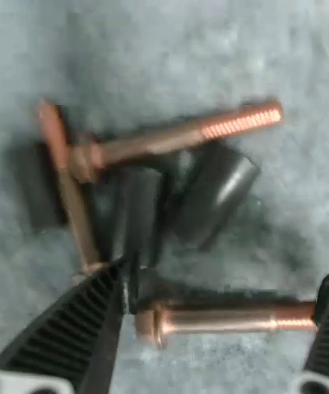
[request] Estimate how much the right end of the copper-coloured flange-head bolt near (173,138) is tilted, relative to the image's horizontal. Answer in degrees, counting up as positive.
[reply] 14
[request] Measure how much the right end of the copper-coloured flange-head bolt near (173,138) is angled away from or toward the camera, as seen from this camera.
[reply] 5° toward.
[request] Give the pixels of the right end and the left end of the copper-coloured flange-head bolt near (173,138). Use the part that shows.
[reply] (282,111) and (68,164)
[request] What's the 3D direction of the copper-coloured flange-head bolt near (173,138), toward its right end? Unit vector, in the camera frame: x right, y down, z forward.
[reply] x=0.97, y=-0.22, z=-0.14
